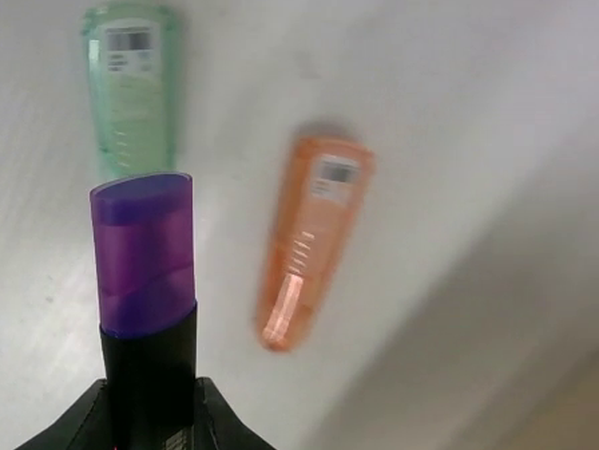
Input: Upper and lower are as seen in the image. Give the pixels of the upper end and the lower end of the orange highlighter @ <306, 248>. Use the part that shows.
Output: <343, 140> and <271, 349>
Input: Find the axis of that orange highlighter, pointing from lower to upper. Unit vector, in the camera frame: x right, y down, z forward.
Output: [0.29, -0.92, -0.25]
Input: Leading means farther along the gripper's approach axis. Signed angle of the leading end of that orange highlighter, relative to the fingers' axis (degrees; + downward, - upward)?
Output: -69
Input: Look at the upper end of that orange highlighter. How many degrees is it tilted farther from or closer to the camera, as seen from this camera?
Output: closer by 18 degrees
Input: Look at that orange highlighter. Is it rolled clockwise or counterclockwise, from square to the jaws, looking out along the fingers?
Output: CW
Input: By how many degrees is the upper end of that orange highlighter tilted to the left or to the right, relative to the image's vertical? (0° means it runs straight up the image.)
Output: right by 19 degrees
